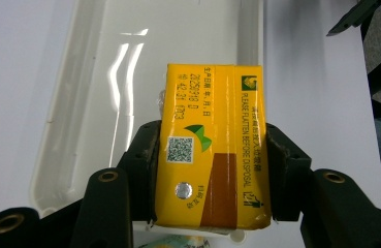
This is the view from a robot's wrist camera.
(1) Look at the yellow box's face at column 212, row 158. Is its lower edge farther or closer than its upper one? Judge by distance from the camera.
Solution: closer
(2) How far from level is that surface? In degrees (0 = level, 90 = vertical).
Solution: 6°
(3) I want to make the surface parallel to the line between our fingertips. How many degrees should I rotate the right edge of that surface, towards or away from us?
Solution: turn it 2° away from us
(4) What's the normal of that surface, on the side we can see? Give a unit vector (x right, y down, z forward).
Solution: x=-0.01, y=-0.35, z=-0.94
